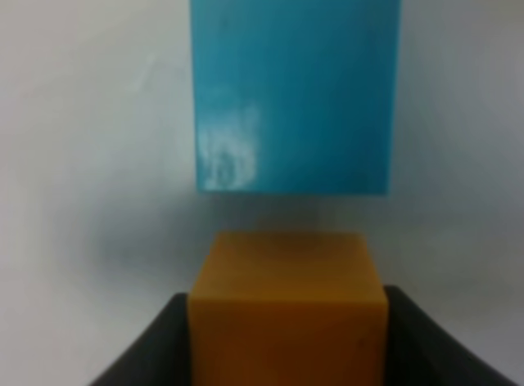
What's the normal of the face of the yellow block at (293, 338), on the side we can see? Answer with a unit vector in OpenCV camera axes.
x=-0.05, y=0.19, z=-0.98

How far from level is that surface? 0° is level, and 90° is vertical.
2 degrees

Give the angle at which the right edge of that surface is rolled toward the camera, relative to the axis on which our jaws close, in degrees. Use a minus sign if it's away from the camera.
4

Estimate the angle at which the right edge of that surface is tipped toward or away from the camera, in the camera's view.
0 degrees

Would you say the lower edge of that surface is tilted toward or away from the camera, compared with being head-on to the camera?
away from the camera

